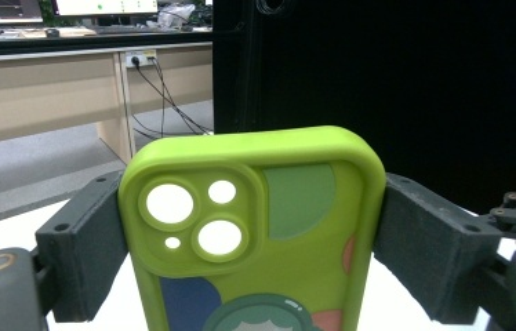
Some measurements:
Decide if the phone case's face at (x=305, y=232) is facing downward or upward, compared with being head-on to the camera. down
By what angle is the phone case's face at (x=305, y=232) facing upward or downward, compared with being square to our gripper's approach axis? down by 1 degree
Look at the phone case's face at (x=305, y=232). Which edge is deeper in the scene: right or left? right
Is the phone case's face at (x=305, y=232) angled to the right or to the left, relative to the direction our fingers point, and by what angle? right by 3 degrees
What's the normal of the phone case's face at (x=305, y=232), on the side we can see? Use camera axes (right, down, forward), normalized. (0.16, 0.31, -0.94)
